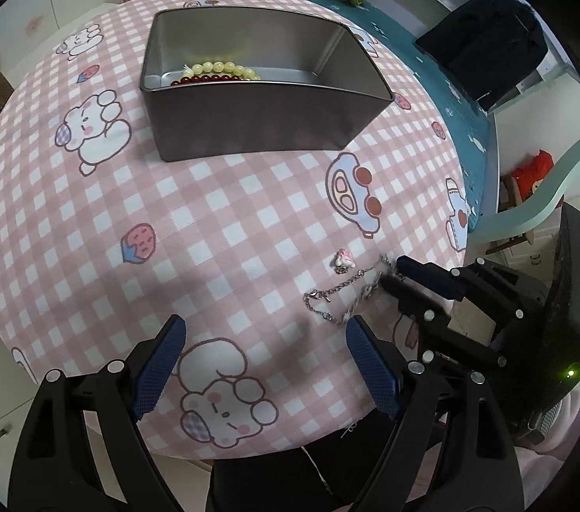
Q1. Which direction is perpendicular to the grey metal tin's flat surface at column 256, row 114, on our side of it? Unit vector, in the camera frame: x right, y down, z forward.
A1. [0.20, 0.98, -0.06]

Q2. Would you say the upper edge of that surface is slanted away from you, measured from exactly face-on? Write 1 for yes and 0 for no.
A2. 0

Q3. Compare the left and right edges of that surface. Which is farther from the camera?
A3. Right

